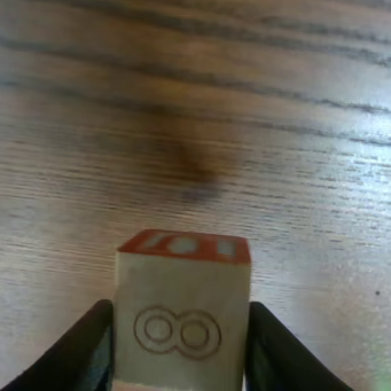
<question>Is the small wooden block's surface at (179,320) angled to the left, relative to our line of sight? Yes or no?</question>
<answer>Yes</answer>
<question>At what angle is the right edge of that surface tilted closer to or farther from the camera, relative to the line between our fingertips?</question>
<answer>9 degrees closer</answer>
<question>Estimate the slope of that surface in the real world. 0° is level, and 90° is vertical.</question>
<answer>42 degrees</answer>
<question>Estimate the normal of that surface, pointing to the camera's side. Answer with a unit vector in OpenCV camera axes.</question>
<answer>x=-0.11, y=0.06, z=-0.99</answer>
